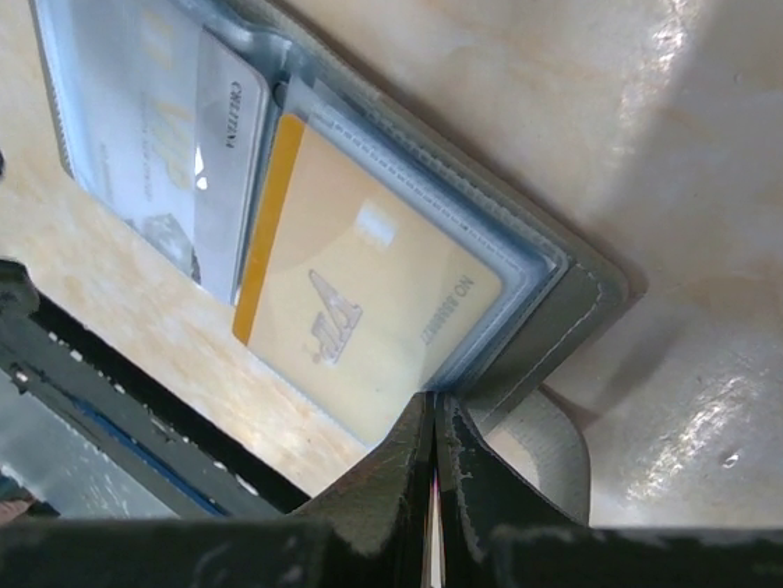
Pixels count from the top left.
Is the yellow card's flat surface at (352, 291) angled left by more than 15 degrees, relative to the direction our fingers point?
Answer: Yes.
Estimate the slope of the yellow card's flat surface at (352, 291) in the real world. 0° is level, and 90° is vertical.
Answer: 2 degrees.
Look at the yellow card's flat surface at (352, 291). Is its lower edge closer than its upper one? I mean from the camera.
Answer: No.
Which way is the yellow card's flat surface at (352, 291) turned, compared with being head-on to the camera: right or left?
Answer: Left.
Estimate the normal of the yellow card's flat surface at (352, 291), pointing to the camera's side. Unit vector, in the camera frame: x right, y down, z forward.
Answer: [-0.56, 0.53, -0.64]
